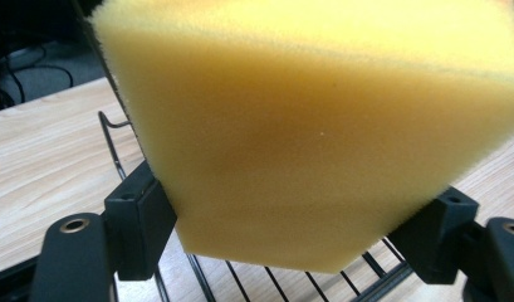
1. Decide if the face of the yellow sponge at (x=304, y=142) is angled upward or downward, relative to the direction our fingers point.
Downward
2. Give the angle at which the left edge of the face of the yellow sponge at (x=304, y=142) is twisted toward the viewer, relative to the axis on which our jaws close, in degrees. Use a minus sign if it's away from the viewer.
-8
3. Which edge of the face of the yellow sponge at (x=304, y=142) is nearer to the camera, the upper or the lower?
The upper edge
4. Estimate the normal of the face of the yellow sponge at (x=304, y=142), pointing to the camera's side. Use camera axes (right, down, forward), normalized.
[-0.12, 0.78, -0.62]
